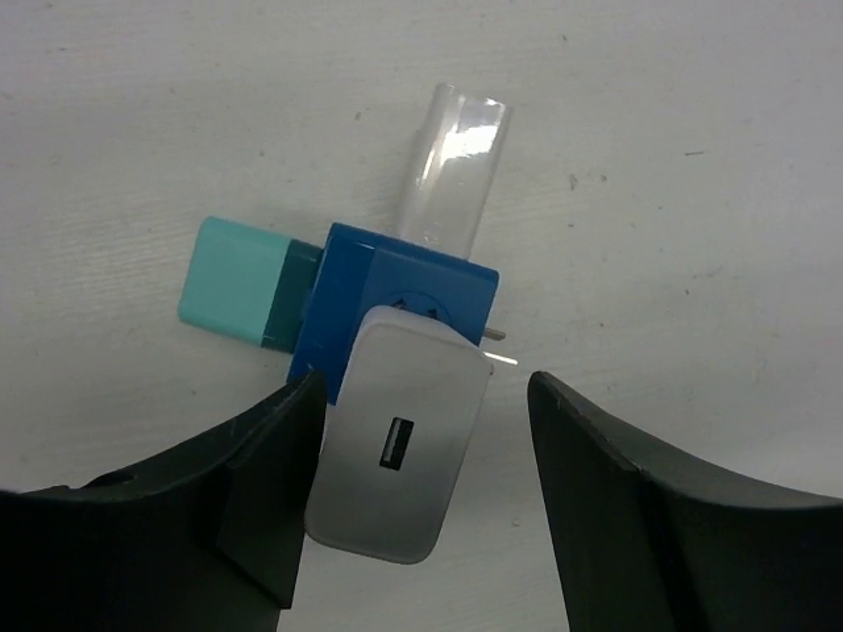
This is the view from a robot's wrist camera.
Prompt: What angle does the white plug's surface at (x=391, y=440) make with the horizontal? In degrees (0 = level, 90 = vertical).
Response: 2 degrees

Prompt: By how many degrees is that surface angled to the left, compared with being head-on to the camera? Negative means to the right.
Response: -2

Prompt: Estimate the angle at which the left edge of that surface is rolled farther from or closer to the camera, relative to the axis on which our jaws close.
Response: 6 degrees closer

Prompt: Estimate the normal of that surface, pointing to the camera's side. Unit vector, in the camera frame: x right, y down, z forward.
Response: (0.09, 0.04, -1.00)

